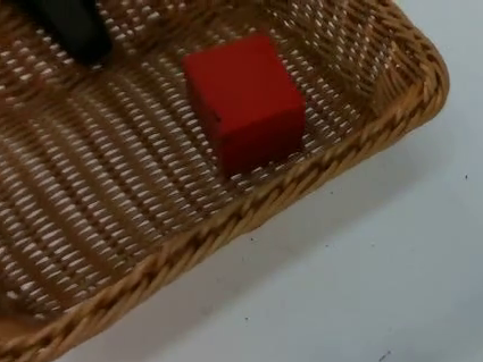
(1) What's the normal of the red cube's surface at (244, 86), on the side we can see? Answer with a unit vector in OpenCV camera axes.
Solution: (-0.04, -0.50, -0.86)
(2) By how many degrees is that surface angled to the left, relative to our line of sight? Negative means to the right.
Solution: 2
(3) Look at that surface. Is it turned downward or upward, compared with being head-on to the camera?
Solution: Up
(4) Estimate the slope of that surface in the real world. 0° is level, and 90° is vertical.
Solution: 6 degrees
